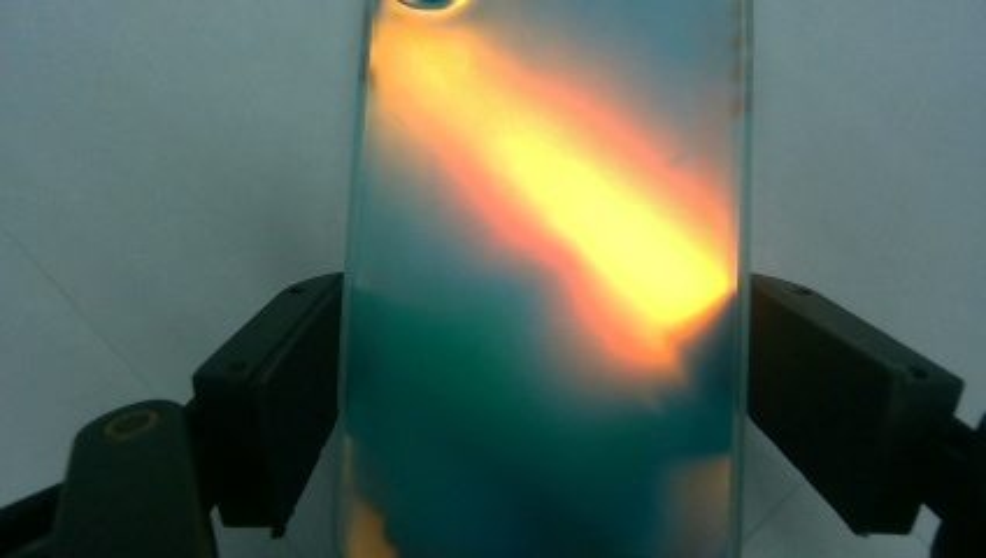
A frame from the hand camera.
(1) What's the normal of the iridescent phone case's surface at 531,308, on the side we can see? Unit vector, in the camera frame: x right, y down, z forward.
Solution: x=-0.02, y=-0.04, z=-1.00
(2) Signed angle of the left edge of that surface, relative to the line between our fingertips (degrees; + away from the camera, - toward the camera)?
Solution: 2
